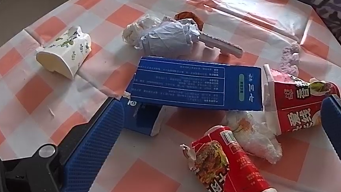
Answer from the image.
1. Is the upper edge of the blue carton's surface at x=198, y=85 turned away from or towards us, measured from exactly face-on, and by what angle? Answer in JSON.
{"direction": "away", "degrees": 17}
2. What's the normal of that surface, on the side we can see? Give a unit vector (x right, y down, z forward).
(-0.02, -0.25, -0.97)
